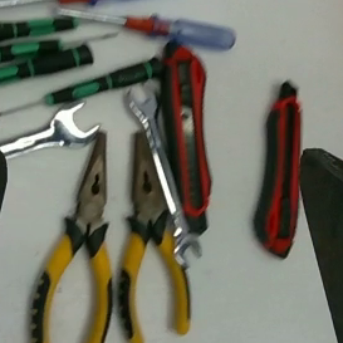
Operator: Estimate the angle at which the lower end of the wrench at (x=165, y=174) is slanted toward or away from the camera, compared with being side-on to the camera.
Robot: 2 degrees away from the camera.
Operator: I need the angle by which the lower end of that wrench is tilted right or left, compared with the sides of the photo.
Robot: 17 degrees right.
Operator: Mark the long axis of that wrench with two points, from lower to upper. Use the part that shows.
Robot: (x=192, y=266) and (x=138, y=86)
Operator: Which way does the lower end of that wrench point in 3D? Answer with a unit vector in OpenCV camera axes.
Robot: [0.29, 0.96, 0.03]
